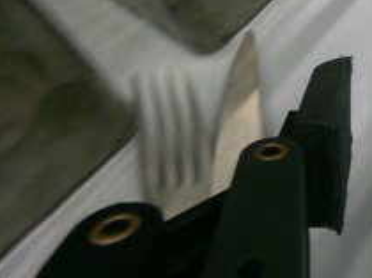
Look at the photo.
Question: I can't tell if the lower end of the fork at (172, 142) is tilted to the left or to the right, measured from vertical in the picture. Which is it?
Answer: Right

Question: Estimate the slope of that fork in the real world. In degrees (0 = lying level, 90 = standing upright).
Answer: 6 degrees

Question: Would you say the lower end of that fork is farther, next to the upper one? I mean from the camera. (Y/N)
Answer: N

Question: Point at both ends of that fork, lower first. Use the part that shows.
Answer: (185, 213) and (160, 73)

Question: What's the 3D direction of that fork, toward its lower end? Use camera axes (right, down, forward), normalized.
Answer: [0.18, 0.82, -0.54]

